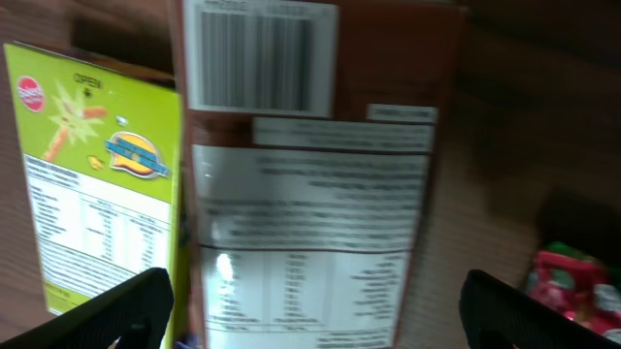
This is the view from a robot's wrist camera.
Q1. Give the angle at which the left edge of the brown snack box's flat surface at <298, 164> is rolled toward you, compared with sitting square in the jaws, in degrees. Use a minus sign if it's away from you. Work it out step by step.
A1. Normal (right, down, forward): (0.02, 0.32, -0.95)
Line between the fingertips: (1.00, 0.01, -0.01)
Result: 2

